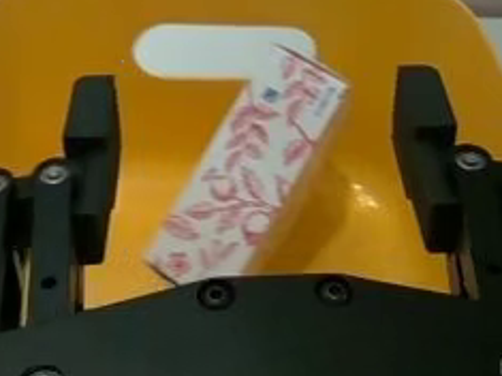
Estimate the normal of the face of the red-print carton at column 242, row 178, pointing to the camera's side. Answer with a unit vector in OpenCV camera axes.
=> (-0.18, -0.17, -0.97)
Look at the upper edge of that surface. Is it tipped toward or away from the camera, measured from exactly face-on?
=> away
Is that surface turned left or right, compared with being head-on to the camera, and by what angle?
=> left by 11°
